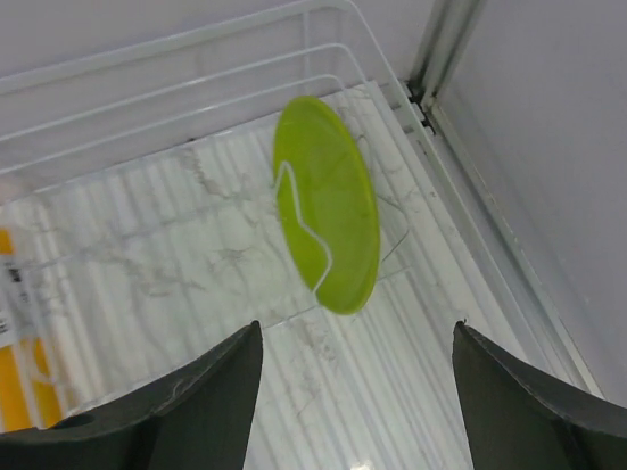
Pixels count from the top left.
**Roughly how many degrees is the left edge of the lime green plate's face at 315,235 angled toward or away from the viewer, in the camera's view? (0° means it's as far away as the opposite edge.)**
Away by 66 deg

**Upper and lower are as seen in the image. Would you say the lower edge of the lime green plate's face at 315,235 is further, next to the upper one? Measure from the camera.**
Yep

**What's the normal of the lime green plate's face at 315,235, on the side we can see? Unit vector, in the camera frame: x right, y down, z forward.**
(-0.90, 0.19, -0.40)

